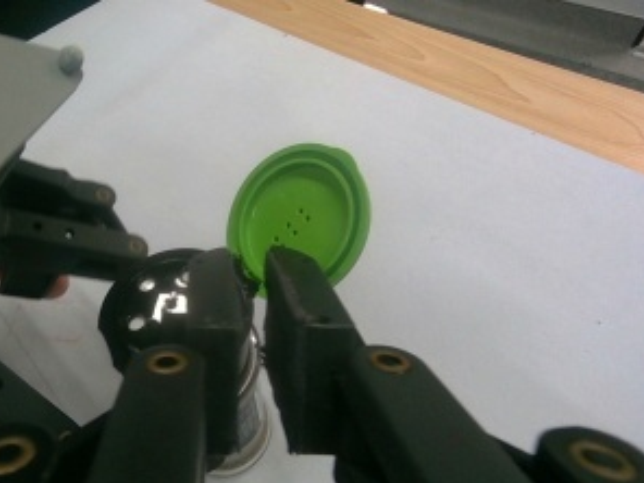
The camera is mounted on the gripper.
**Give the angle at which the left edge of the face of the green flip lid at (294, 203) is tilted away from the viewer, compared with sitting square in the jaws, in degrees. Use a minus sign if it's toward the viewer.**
30

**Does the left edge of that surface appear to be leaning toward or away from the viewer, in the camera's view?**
Away

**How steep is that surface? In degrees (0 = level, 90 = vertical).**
43°

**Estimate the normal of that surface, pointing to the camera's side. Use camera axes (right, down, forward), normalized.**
[-0.27, 0.04, -0.96]

